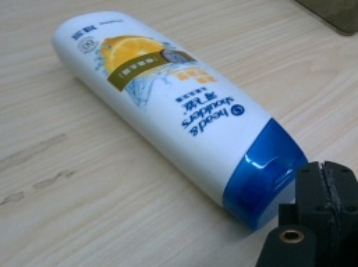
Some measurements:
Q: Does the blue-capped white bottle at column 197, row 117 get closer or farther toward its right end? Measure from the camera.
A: closer
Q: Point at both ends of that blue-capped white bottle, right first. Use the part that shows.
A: column 289, row 197 and column 76, row 11
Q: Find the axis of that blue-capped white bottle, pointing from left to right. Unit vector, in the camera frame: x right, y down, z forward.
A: x=0.58, y=0.56, z=-0.59
